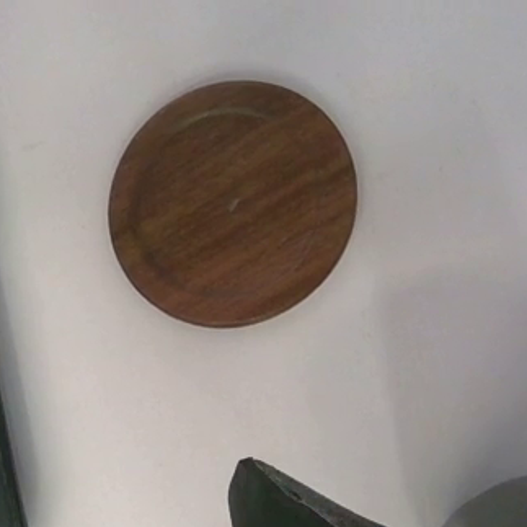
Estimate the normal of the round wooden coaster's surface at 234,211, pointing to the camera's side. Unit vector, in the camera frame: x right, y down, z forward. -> (-0.10, -0.09, -0.99)
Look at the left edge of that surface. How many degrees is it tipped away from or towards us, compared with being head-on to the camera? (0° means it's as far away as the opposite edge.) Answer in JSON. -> {"direction": "away", "degrees": 8}
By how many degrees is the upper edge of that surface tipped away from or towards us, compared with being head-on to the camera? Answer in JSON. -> {"direction": "away", "degrees": 9}
